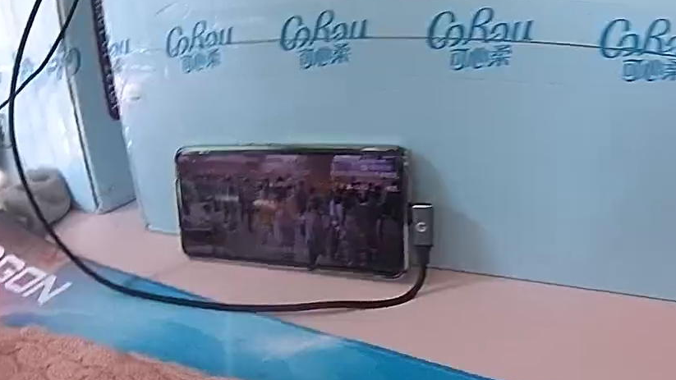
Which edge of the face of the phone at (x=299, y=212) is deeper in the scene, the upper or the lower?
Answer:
Lower
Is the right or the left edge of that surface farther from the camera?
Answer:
Left
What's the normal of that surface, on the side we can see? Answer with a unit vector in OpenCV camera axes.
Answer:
[-0.43, 0.14, -0.89]
